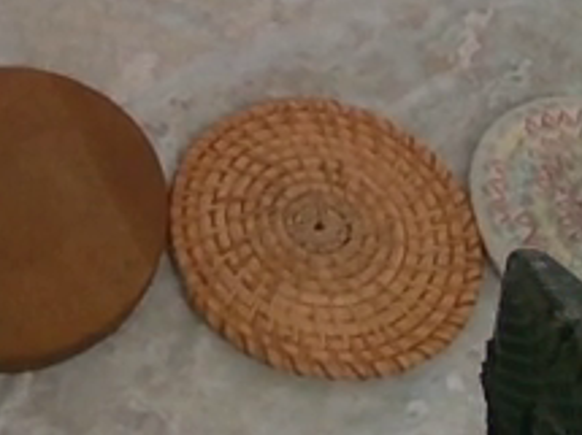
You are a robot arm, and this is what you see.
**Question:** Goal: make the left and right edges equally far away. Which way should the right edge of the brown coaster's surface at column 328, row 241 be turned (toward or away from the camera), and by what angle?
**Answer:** turn it toward the camera by 14°

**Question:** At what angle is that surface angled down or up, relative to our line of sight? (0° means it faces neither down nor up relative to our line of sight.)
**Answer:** up by 31°

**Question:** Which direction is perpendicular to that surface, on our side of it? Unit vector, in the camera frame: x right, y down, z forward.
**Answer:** x=0.19, y=-0.51, z=-0.84

